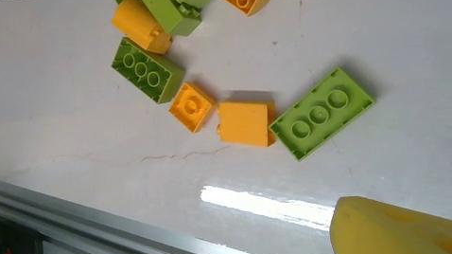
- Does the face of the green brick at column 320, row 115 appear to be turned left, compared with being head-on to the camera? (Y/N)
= Y
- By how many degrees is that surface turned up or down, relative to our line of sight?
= down by 8 deg
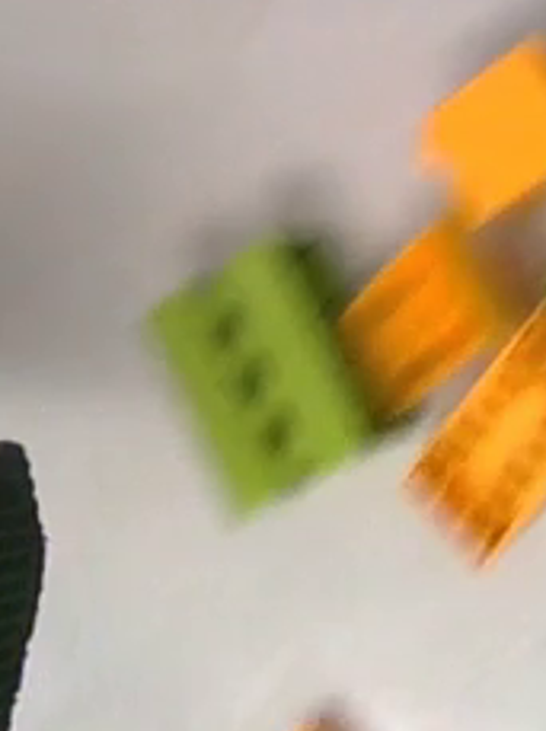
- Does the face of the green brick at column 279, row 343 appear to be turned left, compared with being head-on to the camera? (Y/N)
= Y
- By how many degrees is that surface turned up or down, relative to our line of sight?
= down by 5 deg
